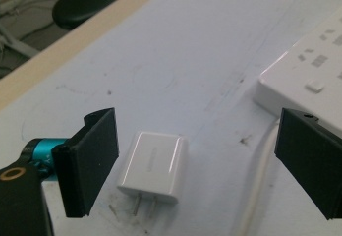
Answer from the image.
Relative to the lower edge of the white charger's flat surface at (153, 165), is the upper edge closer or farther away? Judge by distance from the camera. farther away
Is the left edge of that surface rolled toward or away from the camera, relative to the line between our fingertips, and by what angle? 1° away
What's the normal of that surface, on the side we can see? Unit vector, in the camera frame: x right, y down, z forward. (-0.04, -0.57, -0.82)
